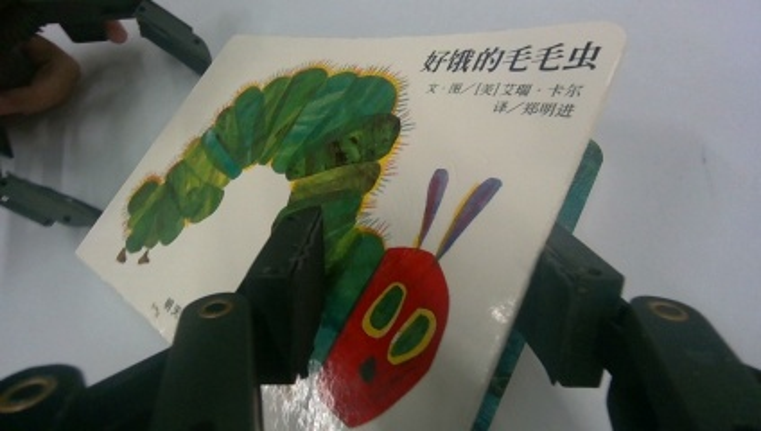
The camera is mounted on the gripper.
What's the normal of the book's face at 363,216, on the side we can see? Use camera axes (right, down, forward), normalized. (-0.43, -0.40, -0.81)
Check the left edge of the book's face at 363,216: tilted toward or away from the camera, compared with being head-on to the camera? away
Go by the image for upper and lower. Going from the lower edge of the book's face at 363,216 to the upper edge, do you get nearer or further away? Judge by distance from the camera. further away
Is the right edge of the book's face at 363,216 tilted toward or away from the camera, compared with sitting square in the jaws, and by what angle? 26 degrees toward
